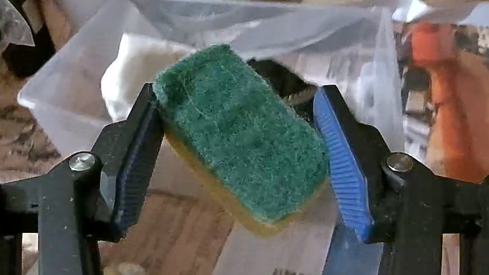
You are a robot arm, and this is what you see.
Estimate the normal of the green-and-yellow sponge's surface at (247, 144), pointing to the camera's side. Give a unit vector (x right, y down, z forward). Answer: [-0.01, -0.49, -0.87]
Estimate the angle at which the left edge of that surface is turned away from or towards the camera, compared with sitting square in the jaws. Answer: 1° away
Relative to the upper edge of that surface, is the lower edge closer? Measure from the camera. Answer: yes
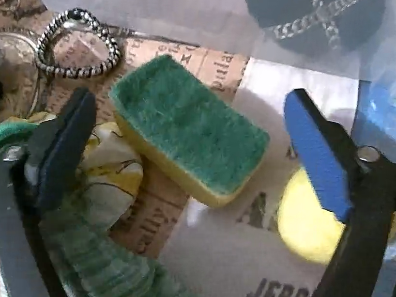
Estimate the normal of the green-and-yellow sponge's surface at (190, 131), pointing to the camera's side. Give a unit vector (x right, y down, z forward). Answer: [0.08, -0.31, -0.95]
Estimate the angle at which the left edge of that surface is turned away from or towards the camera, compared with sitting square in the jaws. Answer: 3° towards
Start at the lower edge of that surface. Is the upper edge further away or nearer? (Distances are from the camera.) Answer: further away
